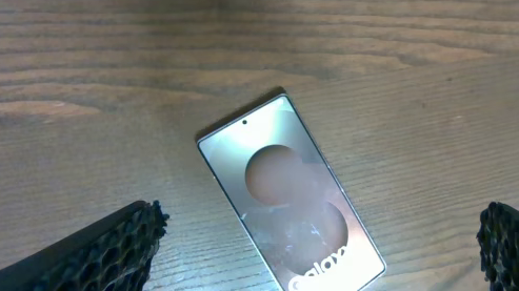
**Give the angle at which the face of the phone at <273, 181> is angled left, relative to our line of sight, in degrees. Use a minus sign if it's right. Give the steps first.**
Normal (right, down, forward): (0.08, 0.07, -0.99)
Result: -7

